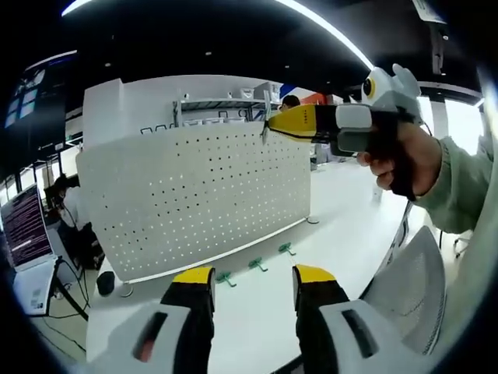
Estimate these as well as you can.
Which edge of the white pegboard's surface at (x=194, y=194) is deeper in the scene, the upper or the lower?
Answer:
lower
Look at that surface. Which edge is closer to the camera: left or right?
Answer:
left
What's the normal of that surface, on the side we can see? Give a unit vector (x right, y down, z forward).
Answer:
(0.51, 0.18, -0.84)
